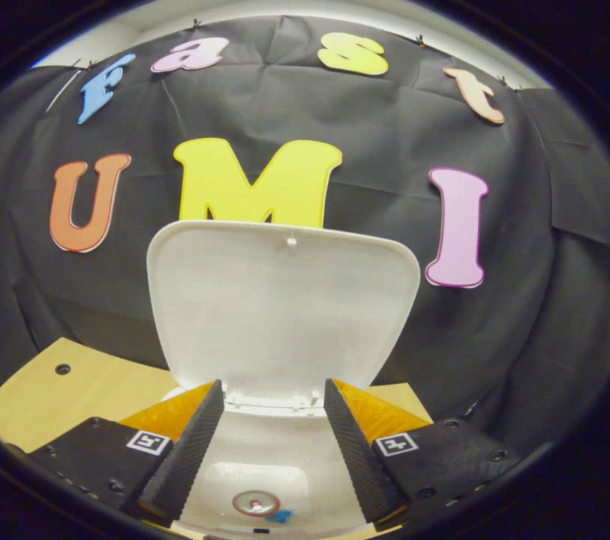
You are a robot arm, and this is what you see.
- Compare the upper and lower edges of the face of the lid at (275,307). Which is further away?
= Lower.
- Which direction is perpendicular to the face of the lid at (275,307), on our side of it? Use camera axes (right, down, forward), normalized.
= x=0.09, y=0.34, z=-0.93
